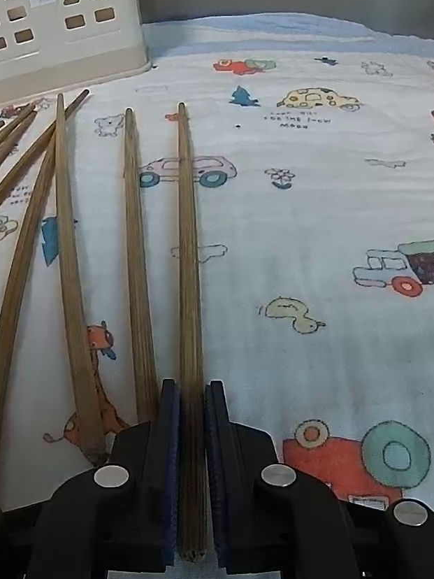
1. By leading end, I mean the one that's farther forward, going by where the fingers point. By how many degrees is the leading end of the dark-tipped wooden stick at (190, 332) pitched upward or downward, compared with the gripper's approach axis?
Up by 36°
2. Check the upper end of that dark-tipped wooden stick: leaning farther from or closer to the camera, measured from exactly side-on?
Farther
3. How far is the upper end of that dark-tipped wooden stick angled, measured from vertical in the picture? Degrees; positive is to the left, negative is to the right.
1
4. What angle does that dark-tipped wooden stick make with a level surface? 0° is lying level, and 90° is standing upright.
0°
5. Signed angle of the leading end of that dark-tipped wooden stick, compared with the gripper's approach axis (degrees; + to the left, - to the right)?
1
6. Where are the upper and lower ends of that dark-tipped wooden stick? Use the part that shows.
(184, 103) and (195, 560)
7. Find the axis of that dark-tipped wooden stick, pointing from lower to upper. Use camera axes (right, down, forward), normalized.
(-0.06, -0.78, 0.62)
